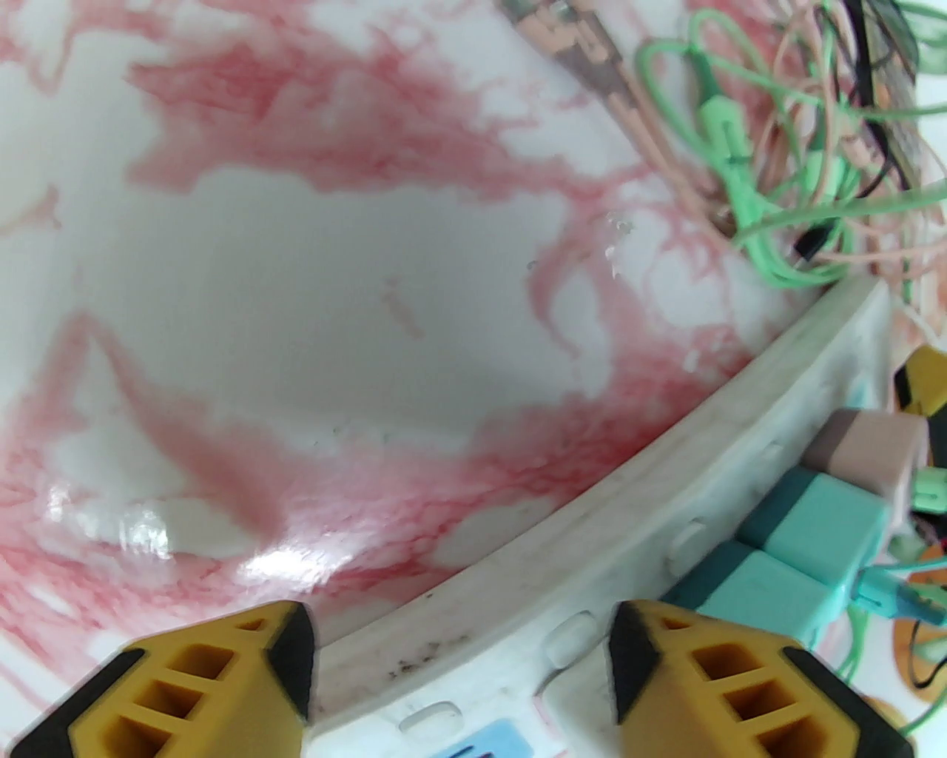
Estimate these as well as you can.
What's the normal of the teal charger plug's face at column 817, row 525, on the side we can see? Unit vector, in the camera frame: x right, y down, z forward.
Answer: (-0.30, -0.86, -0.40)
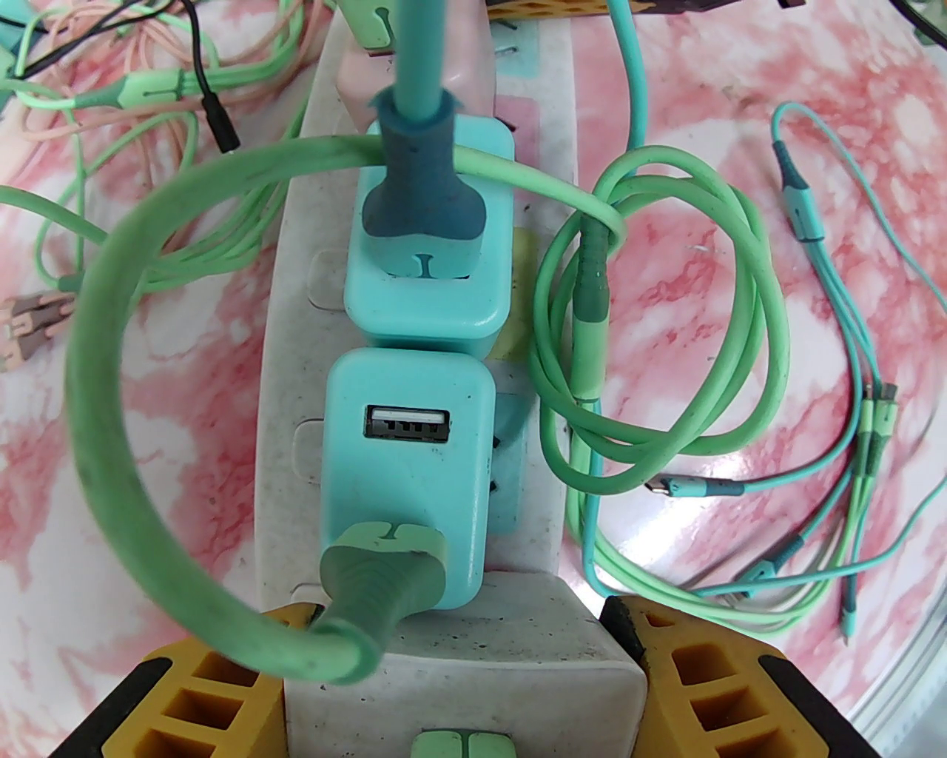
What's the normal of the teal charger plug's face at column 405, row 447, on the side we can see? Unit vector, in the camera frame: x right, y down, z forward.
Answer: (0.03, -0.09, -1.00)
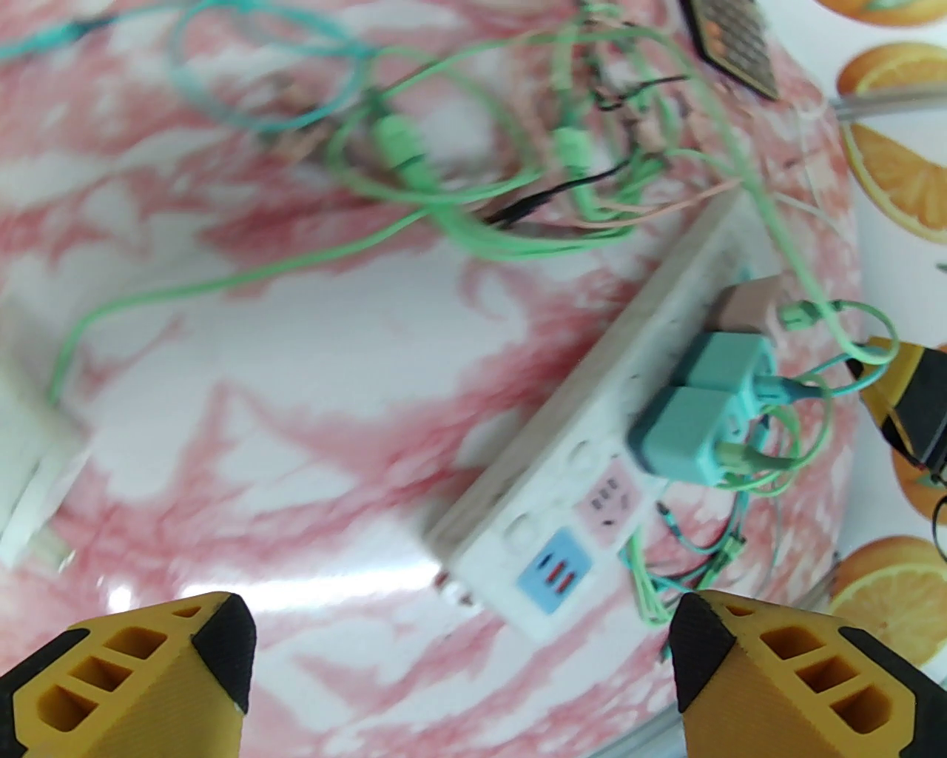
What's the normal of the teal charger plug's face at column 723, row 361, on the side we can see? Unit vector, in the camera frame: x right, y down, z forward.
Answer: (-0.57, -0.71, -0.41)
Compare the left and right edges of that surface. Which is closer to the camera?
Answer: Right
